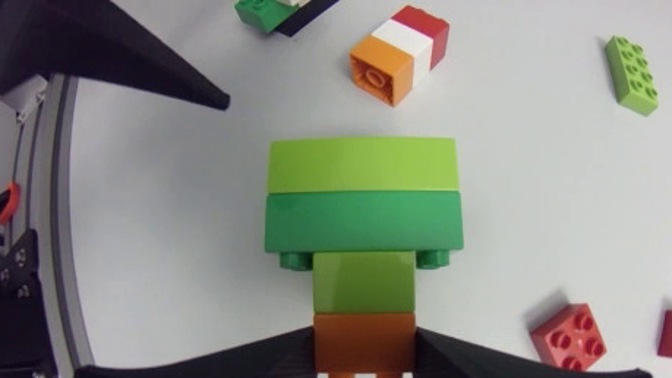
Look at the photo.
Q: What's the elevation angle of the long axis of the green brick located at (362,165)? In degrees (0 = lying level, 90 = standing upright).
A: 3 degrees
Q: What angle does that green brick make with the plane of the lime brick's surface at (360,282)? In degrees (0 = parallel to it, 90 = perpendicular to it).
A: 1 degree
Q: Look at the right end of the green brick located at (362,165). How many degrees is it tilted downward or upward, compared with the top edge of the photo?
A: 2 degrees upward
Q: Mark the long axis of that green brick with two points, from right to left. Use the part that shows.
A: (457,164) and (267,171)
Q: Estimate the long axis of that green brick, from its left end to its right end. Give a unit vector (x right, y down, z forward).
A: [0.99, -0.04, -0.10]
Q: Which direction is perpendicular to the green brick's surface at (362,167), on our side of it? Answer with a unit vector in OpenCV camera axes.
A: [-0.10, -0.29, -0.95]
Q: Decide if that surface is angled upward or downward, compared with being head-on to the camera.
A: upward
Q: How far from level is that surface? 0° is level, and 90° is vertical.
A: 5 degrees
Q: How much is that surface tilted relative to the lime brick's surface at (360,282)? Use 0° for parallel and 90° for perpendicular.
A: 1 degree
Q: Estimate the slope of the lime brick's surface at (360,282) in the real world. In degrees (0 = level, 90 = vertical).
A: 5 degrees
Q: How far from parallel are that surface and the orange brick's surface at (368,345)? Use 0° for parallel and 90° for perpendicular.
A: 4 degrees
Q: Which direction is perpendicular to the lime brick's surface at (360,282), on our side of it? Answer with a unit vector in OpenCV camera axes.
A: [-0.12, -0.27, -0.95]
